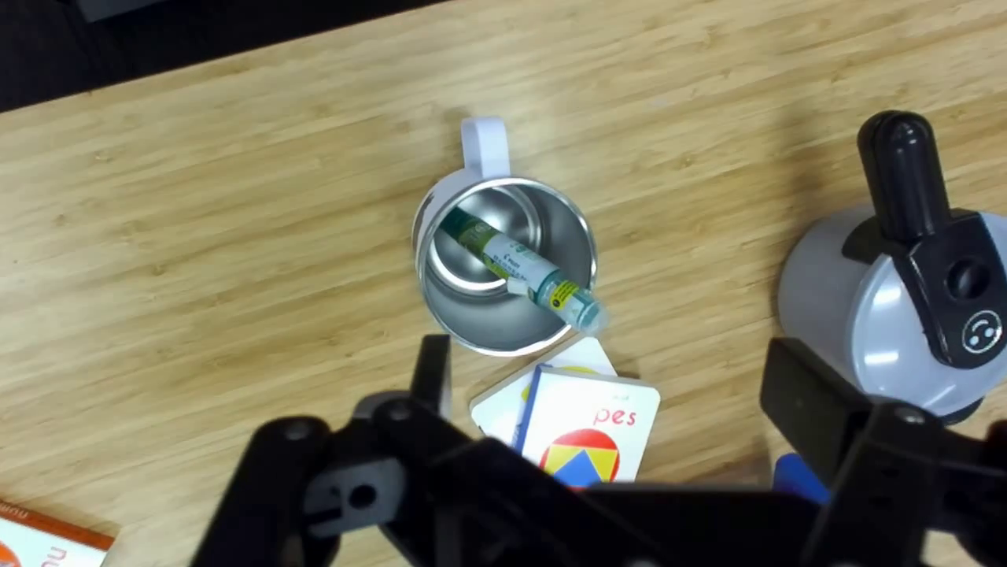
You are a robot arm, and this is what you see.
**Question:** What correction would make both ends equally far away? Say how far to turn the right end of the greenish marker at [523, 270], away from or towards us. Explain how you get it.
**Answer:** Ends: right [602, 325]; left [445, 215]
Axis, left to right (right, down, forward): [0.65, 0.48, -0.59]
Result: Turn it 36° away from us

